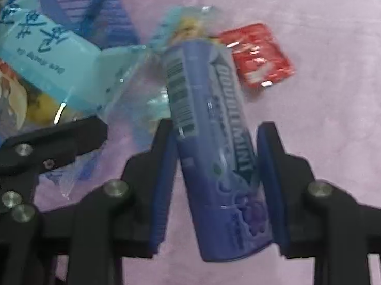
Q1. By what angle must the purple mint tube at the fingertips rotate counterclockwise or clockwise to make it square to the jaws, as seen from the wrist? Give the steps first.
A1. Ends: upper (194, 38); lower (240, 259)
Axis, lower to upper (right, down, forward): x=-0.18, y=-0.98, z=0.12
Fingers: x=0.08, y=-0.53, z=0.84
Result: Turn it CW by 15 degrees

